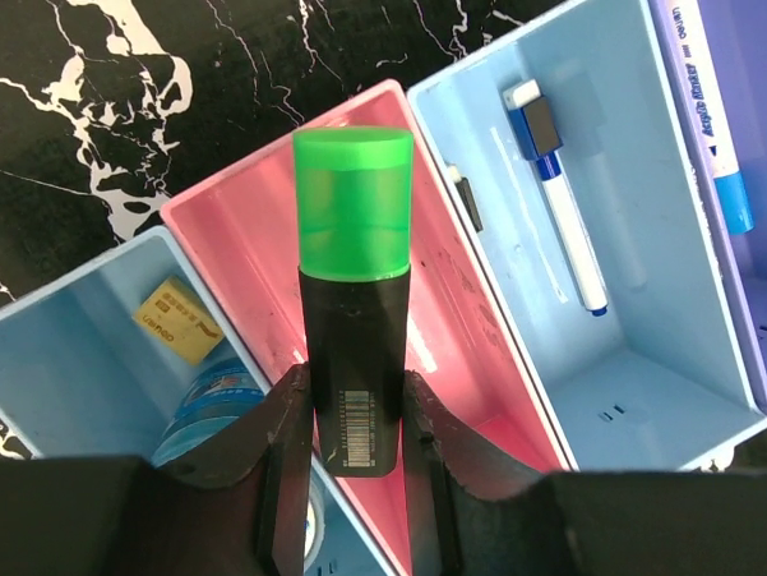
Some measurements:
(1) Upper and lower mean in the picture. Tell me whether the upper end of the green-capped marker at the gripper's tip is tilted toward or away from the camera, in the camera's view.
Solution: toward
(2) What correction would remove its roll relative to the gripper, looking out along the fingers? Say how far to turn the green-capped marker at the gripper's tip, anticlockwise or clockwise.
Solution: 0°
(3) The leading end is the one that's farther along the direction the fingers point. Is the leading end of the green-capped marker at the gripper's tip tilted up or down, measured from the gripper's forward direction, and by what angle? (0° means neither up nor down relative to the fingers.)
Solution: 72° up
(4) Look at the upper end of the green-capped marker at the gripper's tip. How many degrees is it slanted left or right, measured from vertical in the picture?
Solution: 0°
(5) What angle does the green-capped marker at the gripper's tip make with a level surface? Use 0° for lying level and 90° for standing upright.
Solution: 16°
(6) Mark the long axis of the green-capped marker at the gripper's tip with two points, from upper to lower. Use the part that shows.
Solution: <353, 126> and <355, 476>
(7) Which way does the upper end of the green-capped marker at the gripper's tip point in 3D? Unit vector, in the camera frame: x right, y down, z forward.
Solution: (0.02, -0.87, -0.48)
